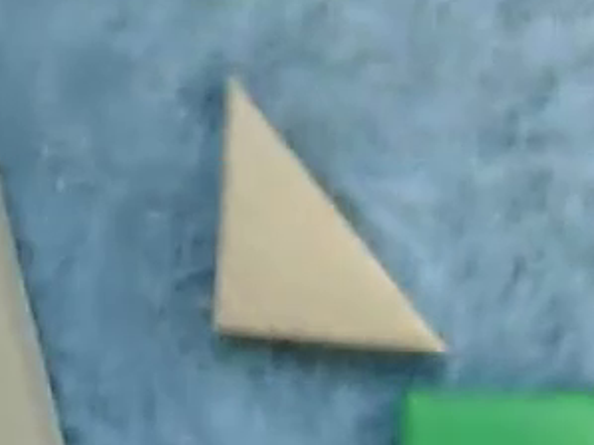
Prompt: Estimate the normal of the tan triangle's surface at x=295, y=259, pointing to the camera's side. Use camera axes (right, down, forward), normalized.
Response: (-0.03, 0.01, -1.00)

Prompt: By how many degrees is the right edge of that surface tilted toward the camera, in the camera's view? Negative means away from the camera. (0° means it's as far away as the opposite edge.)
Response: 2

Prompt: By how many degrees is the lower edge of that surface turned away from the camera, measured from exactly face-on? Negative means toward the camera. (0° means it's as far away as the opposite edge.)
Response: 3

